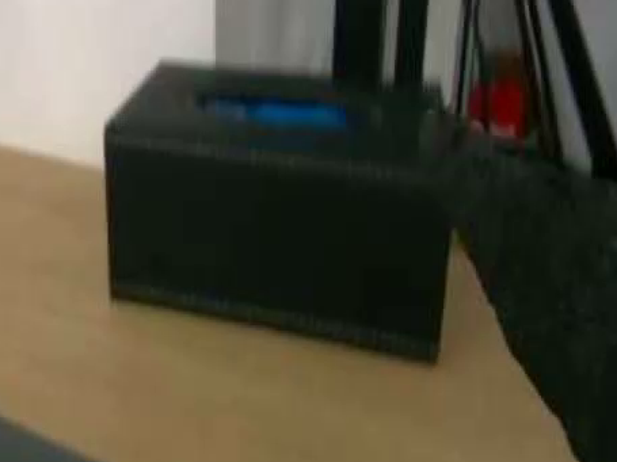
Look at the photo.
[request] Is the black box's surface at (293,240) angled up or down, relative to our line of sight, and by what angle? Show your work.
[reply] Normal (right, down, forward): [-0.08, 0.41, -0.91]
Result: Down by 25 degrees
